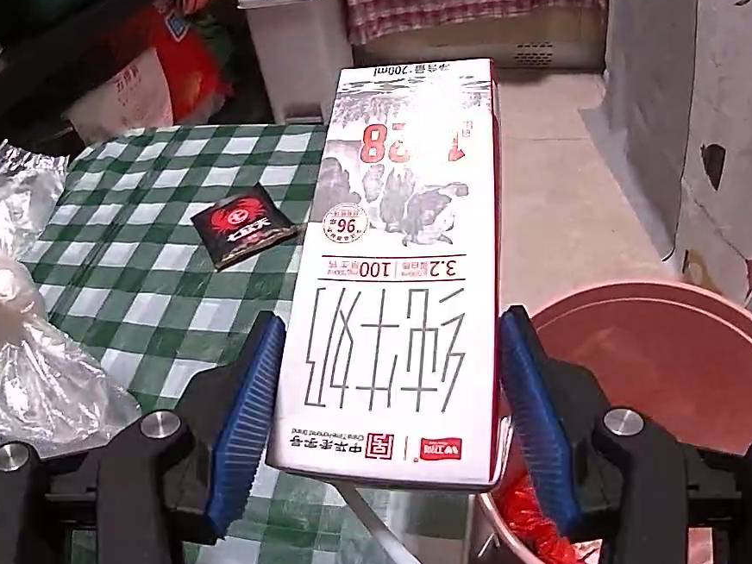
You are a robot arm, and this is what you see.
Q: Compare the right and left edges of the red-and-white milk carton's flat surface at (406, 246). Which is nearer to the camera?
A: The right edge
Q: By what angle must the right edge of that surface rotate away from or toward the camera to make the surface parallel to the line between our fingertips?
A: Turn it 10 degrees away from the camera
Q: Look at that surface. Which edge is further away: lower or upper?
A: The upper edge
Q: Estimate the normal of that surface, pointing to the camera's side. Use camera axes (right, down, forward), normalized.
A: x=-0.19, y=-0.41, z=-0.89
